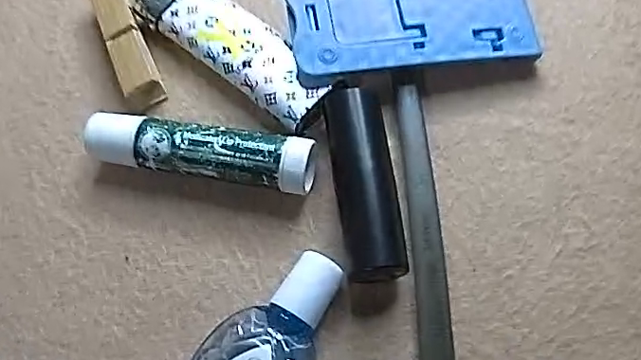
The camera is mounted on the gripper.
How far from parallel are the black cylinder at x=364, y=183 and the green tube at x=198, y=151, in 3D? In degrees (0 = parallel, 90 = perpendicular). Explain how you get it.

Ends: upper x=343, y=84; lower x=383, y=283
Axis, lower to upper (right, down, forward): (-0.16, -0.93, 0.34)
Other ends: right x=315, y=172; left x=82, y=132
Other axis, left to right: (0.96, 0.19, -0.19)
Result: 67°.

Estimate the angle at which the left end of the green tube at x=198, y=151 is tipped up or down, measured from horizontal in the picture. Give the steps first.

Ends: left x=82, y=132; right x=315, y=172
Result: Up by 10°.

